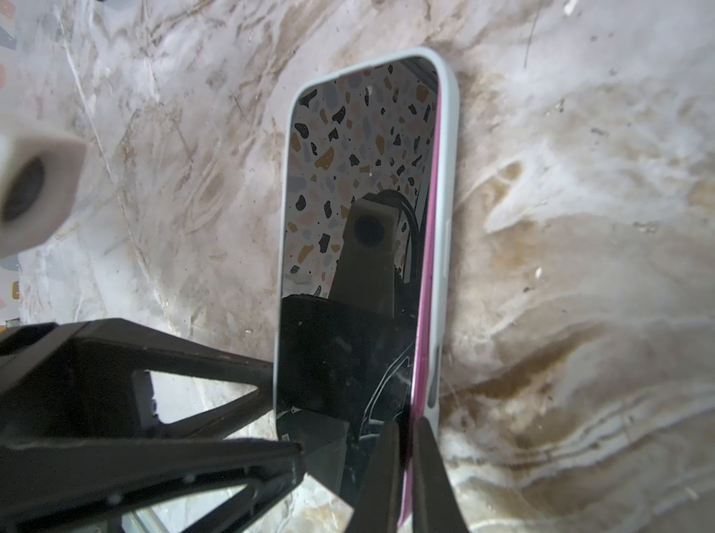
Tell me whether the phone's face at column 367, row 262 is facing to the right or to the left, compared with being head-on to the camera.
Left
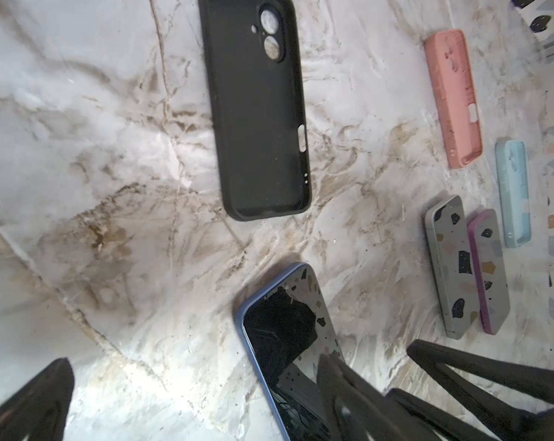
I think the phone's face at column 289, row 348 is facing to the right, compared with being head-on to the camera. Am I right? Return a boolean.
True
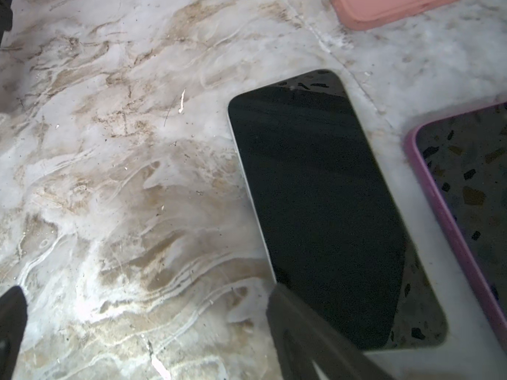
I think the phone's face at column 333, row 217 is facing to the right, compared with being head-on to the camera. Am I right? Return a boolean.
True
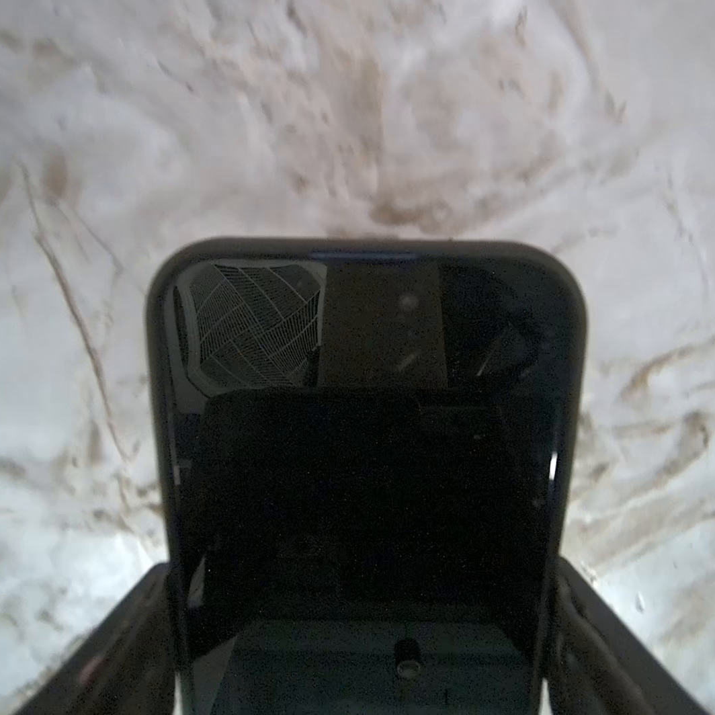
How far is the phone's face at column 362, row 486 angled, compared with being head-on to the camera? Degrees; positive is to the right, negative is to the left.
-2
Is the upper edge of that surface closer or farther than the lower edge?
Closer
